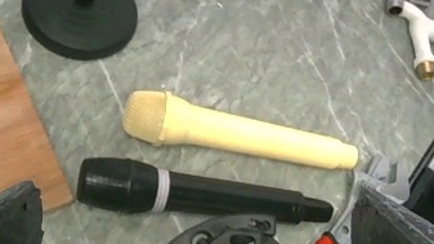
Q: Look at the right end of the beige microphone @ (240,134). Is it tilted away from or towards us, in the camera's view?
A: away from us
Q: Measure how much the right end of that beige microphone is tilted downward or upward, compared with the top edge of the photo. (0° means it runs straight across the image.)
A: 12 degrees downward
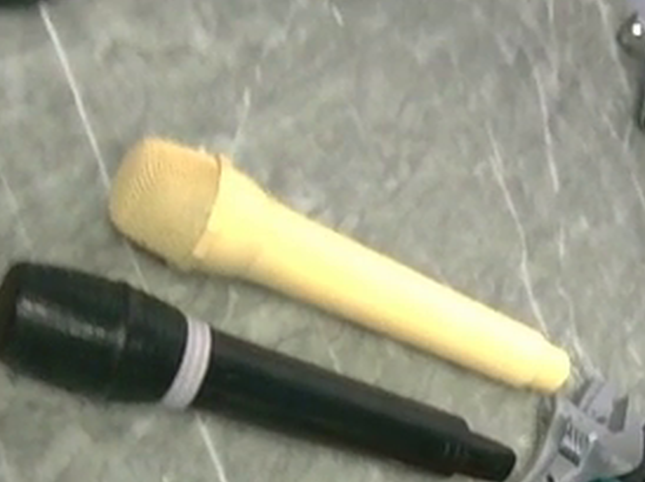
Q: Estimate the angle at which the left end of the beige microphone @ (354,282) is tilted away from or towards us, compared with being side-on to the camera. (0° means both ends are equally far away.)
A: 30 degrees towards us
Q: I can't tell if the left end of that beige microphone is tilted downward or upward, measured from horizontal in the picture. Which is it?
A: upward
